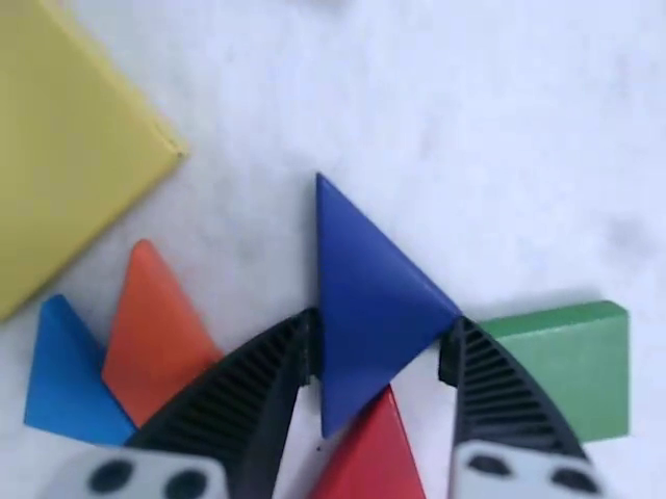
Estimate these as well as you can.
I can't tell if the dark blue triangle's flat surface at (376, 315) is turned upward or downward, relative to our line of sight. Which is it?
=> Down
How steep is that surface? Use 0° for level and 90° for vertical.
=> 1°
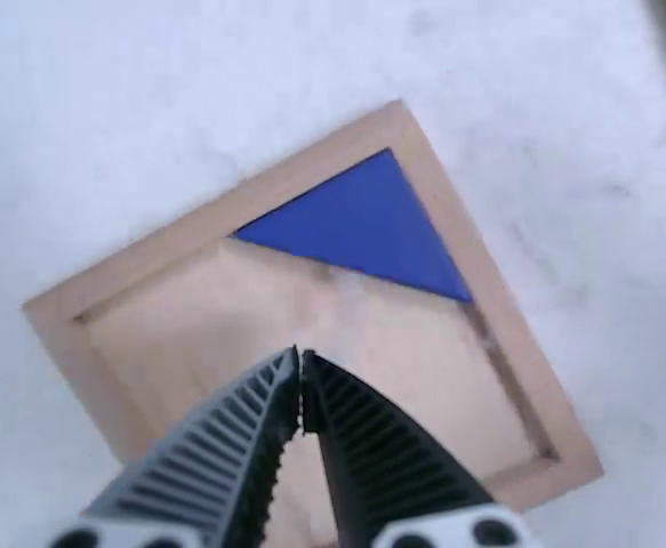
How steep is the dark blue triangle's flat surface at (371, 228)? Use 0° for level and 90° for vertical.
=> 2°
